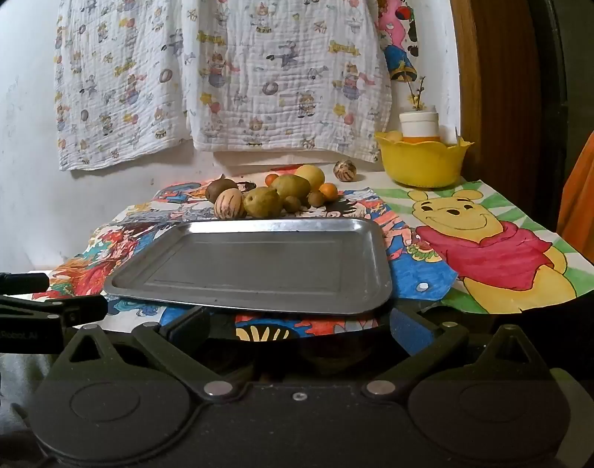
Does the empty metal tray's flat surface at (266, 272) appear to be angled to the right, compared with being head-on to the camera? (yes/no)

no

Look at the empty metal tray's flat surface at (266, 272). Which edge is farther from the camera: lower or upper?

upper

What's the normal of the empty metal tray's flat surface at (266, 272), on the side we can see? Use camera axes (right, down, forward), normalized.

(-0.09, -0.90, -0.43)

